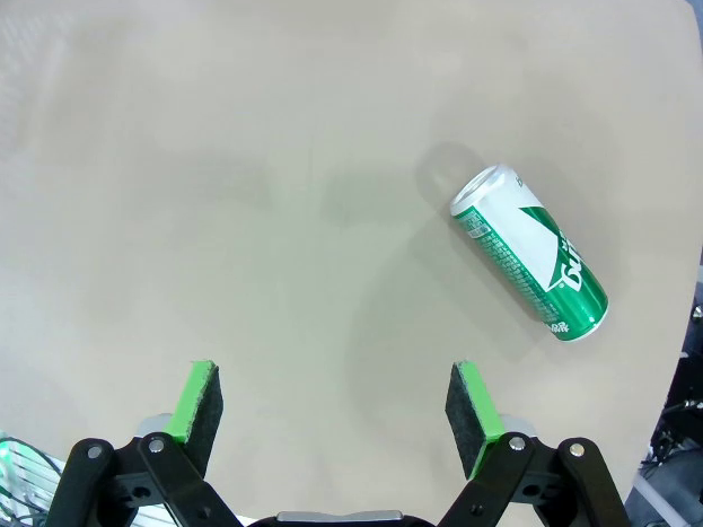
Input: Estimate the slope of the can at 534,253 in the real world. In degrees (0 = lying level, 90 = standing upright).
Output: 3 degrees
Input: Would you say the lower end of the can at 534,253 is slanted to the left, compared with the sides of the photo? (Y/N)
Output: N
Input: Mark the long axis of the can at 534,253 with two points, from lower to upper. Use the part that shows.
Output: 589,333 and 475,176
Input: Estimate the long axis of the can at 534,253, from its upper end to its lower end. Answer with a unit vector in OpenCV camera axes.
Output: x=0.65, y=0.76, z=0.04
